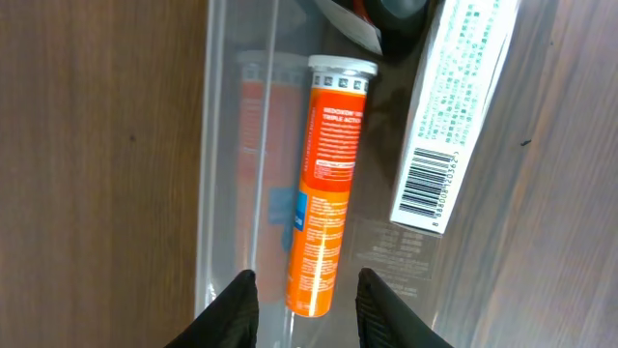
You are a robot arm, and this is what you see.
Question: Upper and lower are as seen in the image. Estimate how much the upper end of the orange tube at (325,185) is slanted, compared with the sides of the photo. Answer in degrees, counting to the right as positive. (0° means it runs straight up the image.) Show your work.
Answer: Ends: upper (342,57); lower (307,317)
Result: 8

